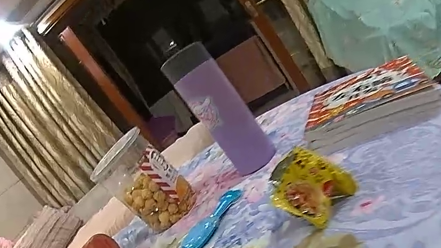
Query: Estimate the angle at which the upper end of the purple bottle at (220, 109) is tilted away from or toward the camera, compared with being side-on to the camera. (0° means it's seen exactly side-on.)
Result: 6° toward the camera
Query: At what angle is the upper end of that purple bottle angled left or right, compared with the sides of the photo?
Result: 37° left
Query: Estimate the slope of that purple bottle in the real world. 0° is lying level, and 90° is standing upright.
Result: 90°
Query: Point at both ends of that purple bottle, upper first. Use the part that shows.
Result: (177, 53) and (262, 167)
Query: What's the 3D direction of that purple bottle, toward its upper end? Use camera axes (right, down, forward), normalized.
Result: x=-0.59, y=-0.80, z=-0.14
